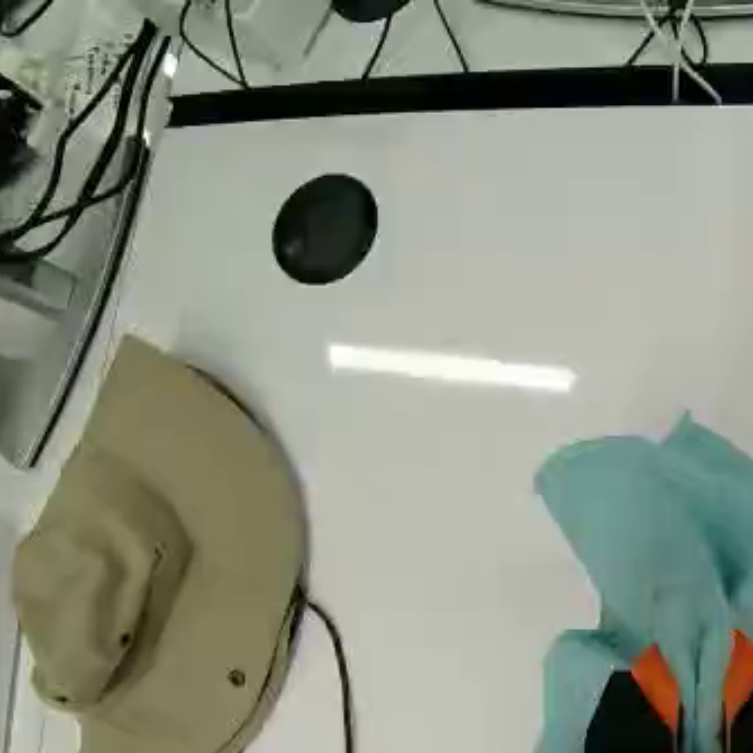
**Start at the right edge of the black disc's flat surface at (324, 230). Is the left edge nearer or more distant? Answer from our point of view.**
more distant

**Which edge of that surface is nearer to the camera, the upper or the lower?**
lower

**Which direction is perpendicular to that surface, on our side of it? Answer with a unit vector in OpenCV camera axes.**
[-0.59, -0.33, -0.74]

